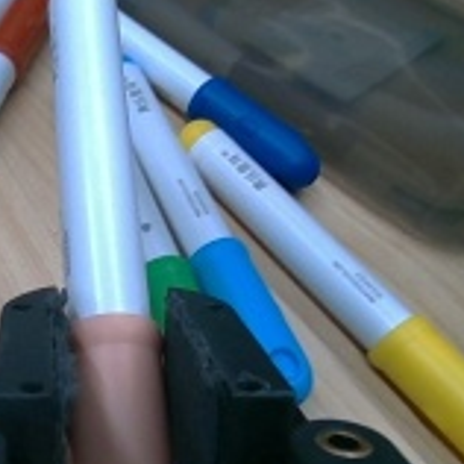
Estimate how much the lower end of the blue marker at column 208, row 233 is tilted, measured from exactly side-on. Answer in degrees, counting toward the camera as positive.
32
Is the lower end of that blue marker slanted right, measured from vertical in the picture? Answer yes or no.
Yes
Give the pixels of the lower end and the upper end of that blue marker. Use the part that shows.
column 307, row 397 and column 110, row 73
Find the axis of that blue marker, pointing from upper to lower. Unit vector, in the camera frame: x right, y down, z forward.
(0.46, 0.74, -0.48)
